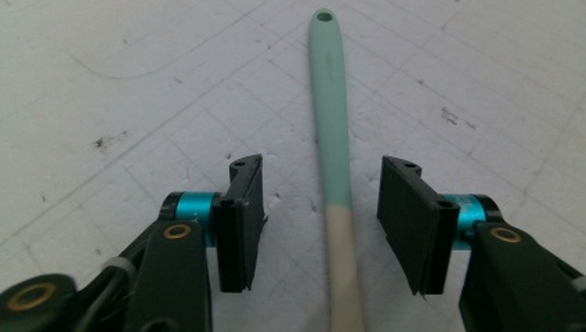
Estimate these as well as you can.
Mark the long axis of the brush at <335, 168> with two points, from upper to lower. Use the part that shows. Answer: <321, 9> and <348, 331>
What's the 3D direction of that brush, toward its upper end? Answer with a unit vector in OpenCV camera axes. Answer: x=-0.02, y=-0.90, z=0.44
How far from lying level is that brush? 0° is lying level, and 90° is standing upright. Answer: 0°
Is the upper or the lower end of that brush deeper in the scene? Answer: the upper end
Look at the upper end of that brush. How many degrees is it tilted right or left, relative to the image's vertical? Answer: left by 5°
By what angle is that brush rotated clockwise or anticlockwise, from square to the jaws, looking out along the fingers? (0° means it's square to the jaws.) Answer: anticlockwise by 1°
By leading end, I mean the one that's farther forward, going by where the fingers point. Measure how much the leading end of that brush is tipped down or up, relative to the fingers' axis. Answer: up by 46°
